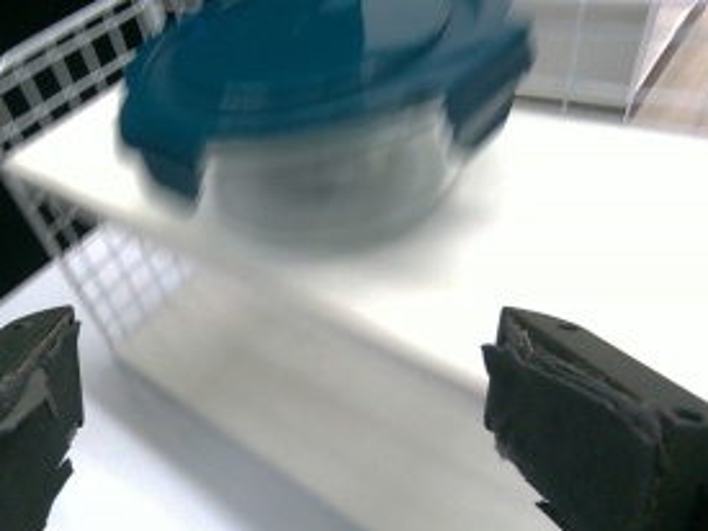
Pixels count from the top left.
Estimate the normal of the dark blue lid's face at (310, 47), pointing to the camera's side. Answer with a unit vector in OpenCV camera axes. x=-0.08, y=-0.71, z=-0.70
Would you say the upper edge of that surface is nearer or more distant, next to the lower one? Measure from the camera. more distant
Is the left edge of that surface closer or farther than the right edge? farther
